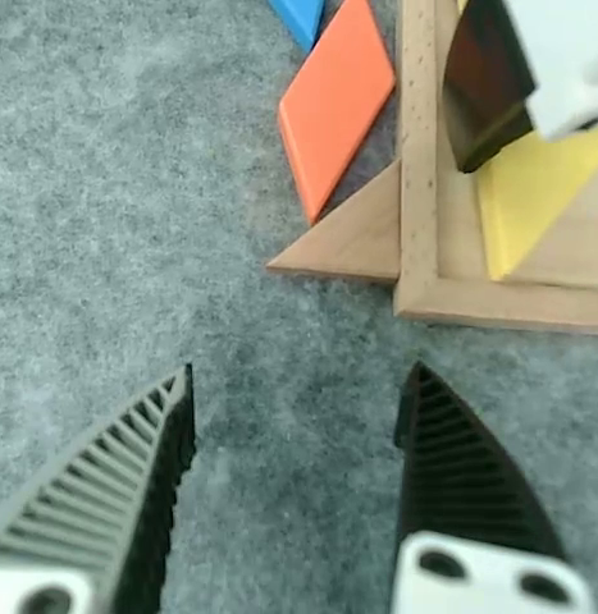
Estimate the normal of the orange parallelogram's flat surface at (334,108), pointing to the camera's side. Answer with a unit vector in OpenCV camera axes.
[0.07, -0.15, -0.99]
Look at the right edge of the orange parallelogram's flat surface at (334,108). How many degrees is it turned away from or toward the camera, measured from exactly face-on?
away from the camera by 8°
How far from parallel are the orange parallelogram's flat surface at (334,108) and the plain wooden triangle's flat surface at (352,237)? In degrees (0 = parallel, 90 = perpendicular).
3°
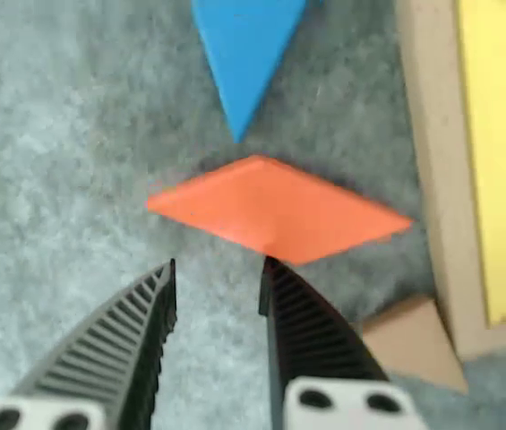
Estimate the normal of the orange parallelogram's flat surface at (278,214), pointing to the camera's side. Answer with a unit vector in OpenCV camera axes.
[0.02, 0.53, -0.85]
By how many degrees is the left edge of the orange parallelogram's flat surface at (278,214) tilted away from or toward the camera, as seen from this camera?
toward the camera by 5°
